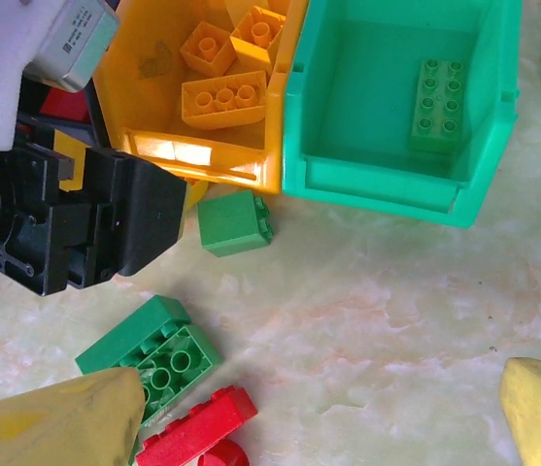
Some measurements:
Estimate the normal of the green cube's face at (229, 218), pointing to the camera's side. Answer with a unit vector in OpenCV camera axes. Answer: x=-0.22, y=-0.27, z=-0.94
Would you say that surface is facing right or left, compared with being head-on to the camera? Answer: Left
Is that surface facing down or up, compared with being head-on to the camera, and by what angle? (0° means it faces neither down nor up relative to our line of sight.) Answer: 19° up
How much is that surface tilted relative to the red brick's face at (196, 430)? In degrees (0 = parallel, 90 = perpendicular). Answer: 2°
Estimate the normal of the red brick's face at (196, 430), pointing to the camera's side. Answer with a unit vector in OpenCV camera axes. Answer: x=-0.24, y=-0.24, z=-0.94
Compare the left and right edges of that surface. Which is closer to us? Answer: Right
